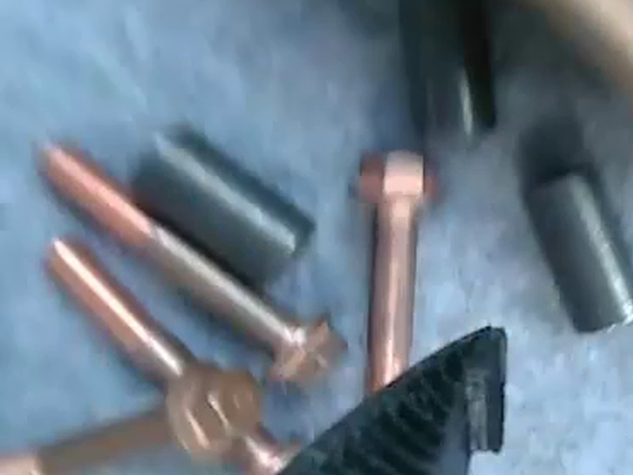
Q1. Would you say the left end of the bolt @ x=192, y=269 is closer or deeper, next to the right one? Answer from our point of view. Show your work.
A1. Ends: left x=39, y=153; right x=327, y=371
Axis, right to left (right, down, forward): x=-0.76, y=-0.61, z=0.20
Result: deeper

